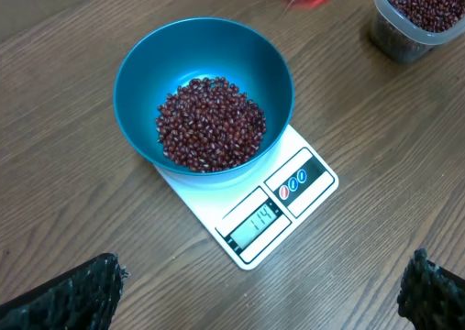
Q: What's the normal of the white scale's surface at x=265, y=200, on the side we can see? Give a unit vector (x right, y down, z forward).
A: x=0.05, y=-0.23, z=-0.97
